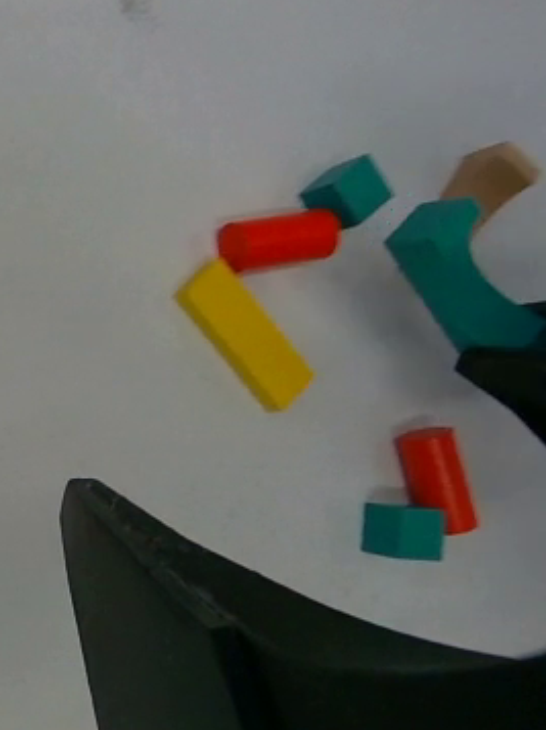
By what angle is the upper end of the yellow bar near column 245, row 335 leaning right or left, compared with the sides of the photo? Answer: 38° left
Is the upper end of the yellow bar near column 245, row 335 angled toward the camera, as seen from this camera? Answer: yes
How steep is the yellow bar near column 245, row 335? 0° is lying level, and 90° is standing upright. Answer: 0°
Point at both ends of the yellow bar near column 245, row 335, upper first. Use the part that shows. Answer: column 196, row 272 and column 295, row 400
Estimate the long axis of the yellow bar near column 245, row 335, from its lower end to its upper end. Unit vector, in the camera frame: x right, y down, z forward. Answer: x=-0.55, y=-0.76, z=-0.35
